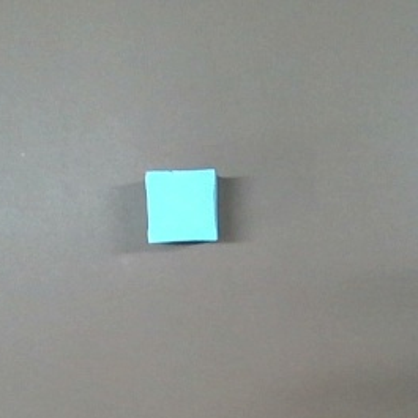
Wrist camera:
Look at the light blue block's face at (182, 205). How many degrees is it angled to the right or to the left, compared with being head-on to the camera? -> 3° left
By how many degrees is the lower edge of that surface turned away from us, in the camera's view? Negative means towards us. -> -3
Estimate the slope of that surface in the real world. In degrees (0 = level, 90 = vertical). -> 2°
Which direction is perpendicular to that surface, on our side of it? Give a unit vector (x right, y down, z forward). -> x=-0.02, y=-0.05, z=-1.00
